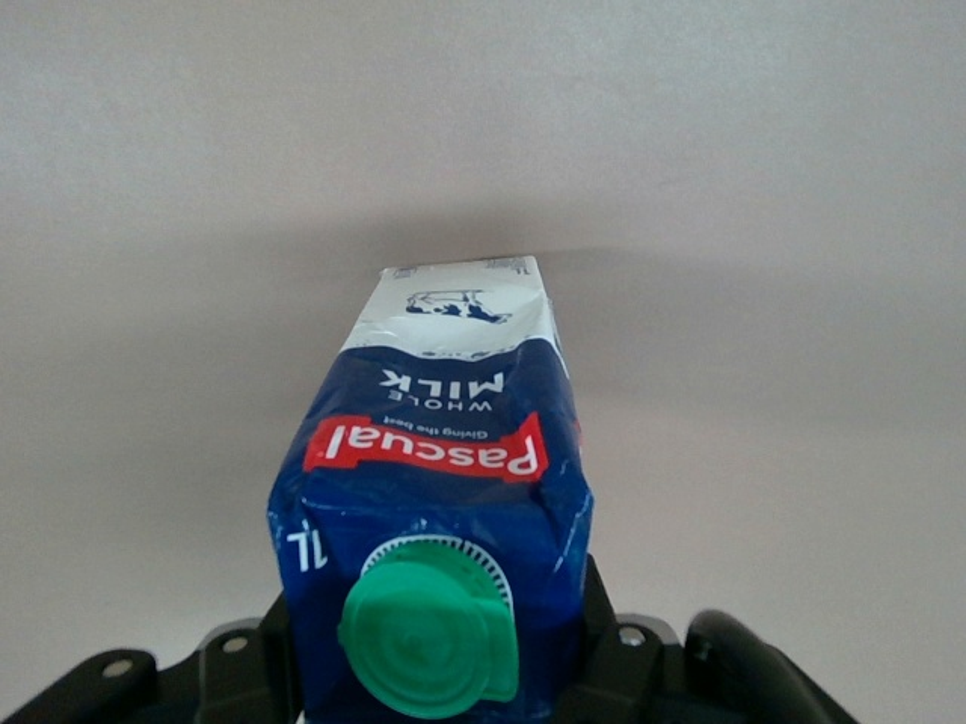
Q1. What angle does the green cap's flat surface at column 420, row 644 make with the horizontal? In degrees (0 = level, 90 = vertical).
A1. 13°

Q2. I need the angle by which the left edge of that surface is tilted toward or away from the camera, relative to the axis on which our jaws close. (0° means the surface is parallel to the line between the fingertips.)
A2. 5° away

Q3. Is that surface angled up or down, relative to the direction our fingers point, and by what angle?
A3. 2° down

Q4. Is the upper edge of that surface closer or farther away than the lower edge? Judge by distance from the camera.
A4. closer

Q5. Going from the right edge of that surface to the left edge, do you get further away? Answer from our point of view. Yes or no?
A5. yes

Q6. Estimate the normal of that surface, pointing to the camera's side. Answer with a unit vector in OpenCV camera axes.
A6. (-0.09, 0.14, -0.99)

